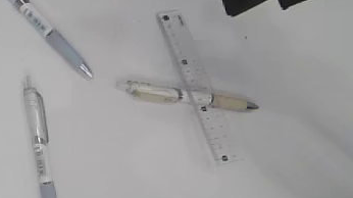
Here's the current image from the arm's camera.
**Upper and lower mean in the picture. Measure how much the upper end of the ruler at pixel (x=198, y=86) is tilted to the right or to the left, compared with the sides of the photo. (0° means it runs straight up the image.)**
Left by 22°

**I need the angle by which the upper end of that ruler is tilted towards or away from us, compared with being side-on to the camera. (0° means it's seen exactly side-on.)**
Away by 7°

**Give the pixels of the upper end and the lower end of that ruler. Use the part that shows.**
(x=167, y=9) and (x=229, y=163)

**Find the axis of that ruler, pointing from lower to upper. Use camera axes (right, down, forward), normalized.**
[-0.36, -0.92, 0.12]

